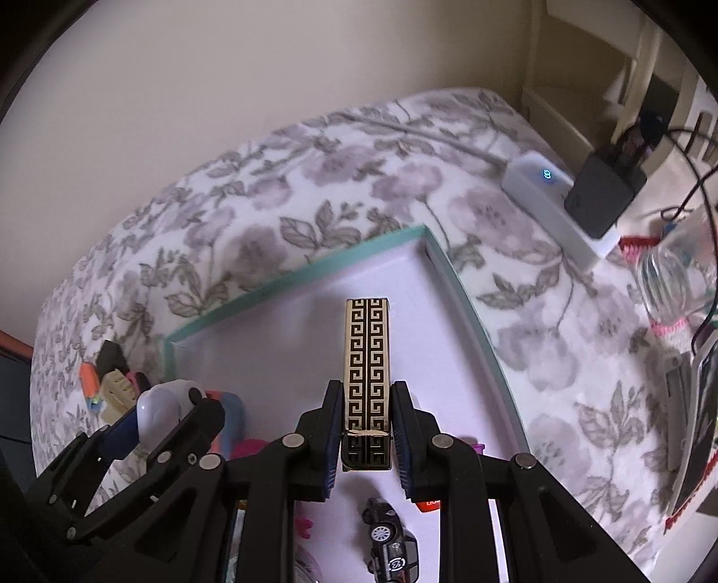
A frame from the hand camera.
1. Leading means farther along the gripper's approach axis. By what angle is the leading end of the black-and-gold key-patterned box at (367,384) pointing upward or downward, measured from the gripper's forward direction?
up by 51 degrees
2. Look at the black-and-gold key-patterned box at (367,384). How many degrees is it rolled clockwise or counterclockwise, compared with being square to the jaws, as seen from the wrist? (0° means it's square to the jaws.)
CW by 2 degrees
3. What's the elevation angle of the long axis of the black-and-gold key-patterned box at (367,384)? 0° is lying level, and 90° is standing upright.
6 degrees
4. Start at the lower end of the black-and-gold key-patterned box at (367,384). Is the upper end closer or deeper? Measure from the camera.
deeper
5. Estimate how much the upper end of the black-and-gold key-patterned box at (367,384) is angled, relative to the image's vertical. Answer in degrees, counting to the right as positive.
1
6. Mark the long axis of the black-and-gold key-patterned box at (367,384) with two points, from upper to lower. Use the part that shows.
(369,298) and (365,470)
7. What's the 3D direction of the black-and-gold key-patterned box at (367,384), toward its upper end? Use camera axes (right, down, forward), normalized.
x=0.03, y=-0.87, z=0.49
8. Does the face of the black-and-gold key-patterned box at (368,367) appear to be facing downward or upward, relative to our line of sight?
up
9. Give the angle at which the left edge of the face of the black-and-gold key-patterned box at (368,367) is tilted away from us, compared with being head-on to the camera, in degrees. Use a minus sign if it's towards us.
3
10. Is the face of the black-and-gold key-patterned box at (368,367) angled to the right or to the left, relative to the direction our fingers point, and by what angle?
left by 6 degrees
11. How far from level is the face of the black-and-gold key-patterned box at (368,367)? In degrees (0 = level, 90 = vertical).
9 degrees
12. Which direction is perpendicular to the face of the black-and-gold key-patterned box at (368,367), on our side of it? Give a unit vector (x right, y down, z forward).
x=-0.09, y=-0.52, z=-0.85
